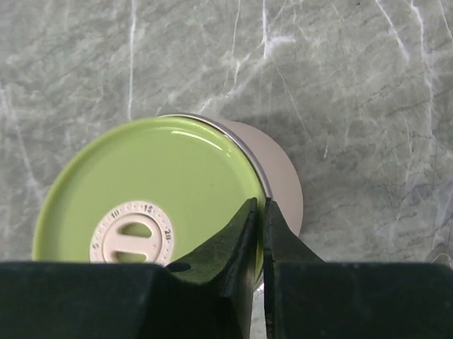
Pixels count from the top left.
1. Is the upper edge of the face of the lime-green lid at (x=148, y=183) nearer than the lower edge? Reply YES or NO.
NO
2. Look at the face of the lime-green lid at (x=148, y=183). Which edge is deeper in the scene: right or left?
Left
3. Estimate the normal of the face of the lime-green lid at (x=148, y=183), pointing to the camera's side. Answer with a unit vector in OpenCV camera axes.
x=-0.33, y=-0.16, z=-0.93
